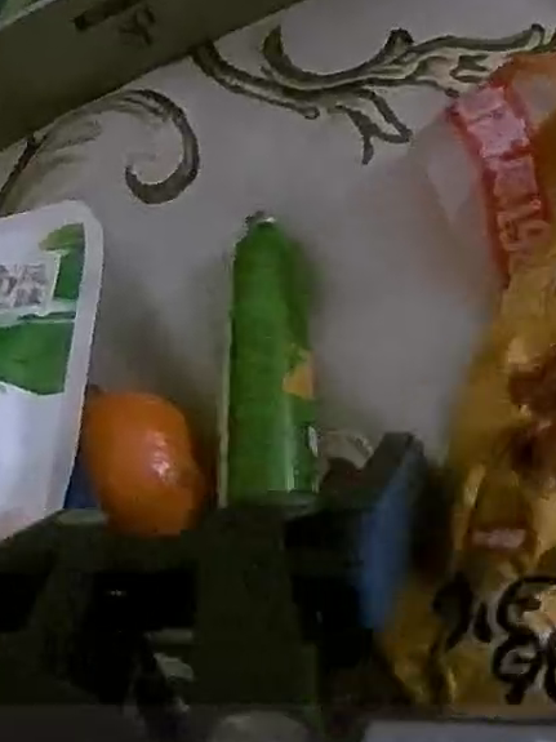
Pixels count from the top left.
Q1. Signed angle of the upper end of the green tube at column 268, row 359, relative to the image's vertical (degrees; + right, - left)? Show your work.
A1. Ends: upper column 267, row 213; lower column 273, row 505
Result: -1

